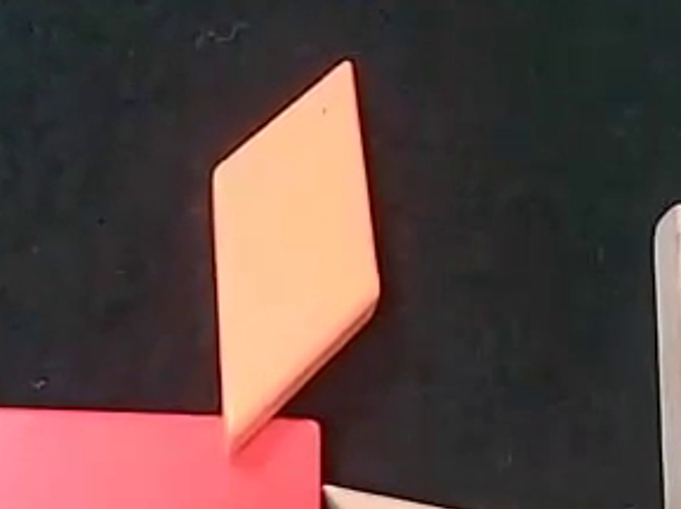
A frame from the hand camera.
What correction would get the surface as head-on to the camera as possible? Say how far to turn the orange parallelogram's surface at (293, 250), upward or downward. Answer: Turn it downward by 29°.
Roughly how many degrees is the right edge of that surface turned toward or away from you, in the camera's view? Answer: Away from me by 1°.
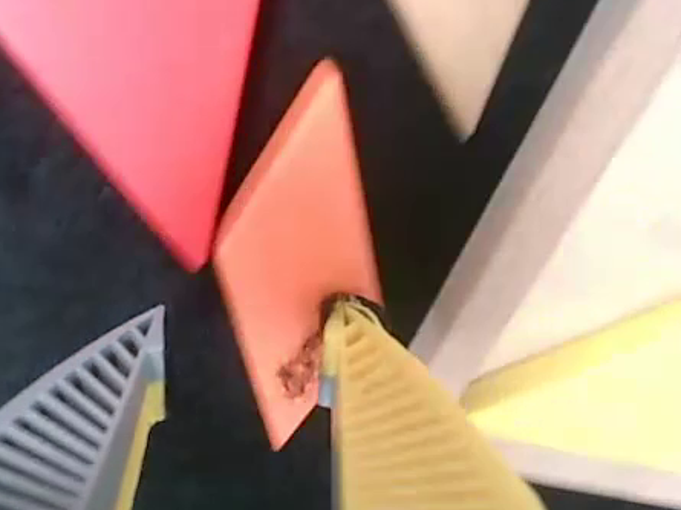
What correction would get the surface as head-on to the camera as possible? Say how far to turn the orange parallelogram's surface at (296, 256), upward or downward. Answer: Turn it upward by 31°.
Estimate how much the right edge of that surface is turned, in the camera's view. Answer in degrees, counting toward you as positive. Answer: -9
